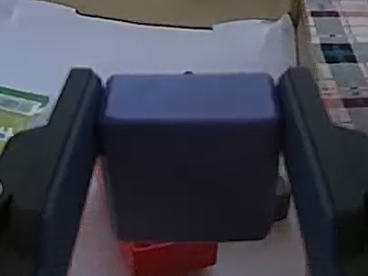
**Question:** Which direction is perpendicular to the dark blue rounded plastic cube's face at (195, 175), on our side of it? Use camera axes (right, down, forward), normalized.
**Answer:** x=-0.05, y=0.68, z=-0.73

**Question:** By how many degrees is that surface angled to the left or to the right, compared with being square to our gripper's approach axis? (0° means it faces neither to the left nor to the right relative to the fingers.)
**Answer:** 3 degrees left

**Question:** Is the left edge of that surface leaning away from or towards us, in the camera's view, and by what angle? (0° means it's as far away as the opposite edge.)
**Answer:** 3 degrees away

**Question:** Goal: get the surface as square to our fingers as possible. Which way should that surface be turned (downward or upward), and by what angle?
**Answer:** turn it 8 degrees up

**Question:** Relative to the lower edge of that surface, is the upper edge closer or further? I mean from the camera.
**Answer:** closer

